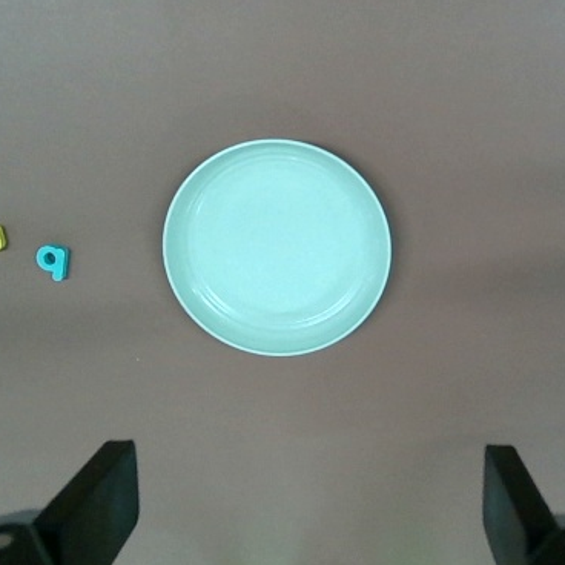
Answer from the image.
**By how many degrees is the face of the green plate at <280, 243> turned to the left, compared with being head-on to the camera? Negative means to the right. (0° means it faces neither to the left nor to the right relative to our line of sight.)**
5

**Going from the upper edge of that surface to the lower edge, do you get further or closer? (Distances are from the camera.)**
Further

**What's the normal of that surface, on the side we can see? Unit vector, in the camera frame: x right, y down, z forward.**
[-0.09, 0.36, -0.93]

